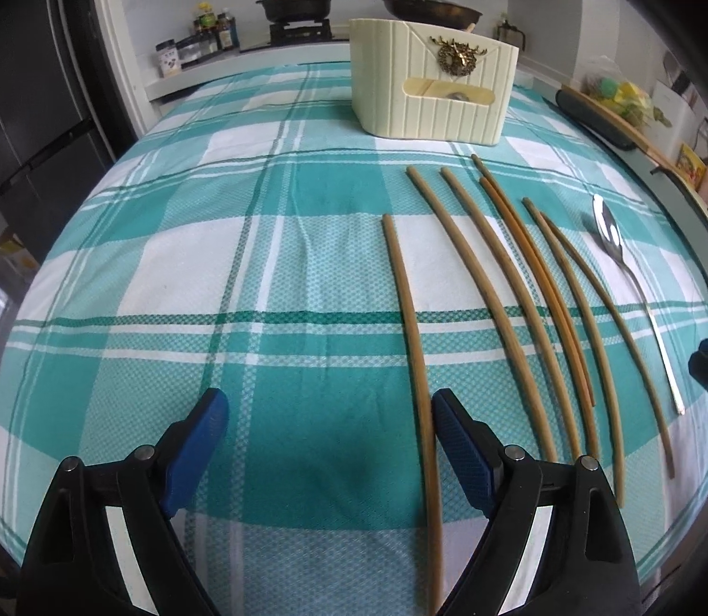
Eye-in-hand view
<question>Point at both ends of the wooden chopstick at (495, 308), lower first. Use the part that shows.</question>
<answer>(551, 463) and (408, 166)</answer>
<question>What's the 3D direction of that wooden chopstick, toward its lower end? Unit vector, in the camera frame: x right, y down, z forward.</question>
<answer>(0.21, 0.82, -0.54)</answer>
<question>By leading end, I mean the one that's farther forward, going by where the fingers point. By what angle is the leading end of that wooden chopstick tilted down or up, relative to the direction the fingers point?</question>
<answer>up by 42°</answer>
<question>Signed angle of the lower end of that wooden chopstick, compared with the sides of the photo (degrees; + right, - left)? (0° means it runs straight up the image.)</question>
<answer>26</answer>
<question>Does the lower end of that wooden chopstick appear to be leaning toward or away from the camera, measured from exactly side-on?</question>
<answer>toward</answer>
